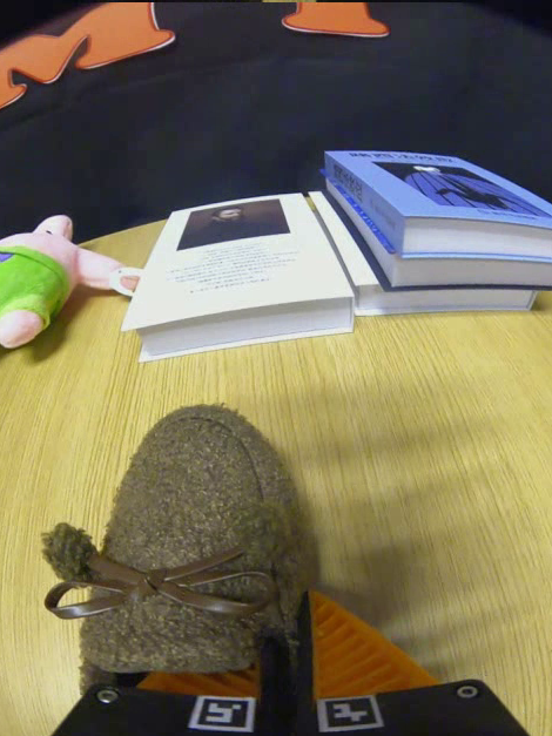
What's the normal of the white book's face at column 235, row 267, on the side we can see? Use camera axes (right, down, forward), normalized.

(-0.13, -0.67, -0.73)

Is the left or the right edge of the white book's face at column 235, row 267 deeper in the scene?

Left

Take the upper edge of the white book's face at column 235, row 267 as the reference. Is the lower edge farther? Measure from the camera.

Nope

